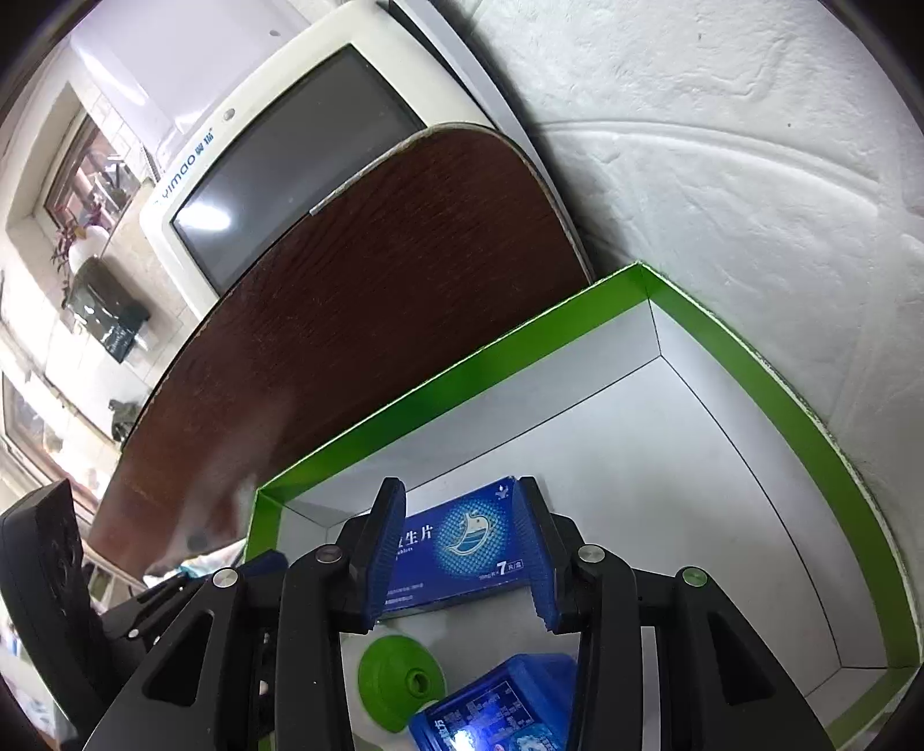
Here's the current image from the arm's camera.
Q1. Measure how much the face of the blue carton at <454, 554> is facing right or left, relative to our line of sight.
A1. Left by 33 degrees

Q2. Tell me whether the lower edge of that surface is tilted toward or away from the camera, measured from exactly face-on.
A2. Toward the camera

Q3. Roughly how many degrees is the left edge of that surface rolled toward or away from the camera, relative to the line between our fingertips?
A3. Away from the camera by 32 degrees

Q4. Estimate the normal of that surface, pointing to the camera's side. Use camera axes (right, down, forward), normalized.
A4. [-0.52, -0.58, -0.63]

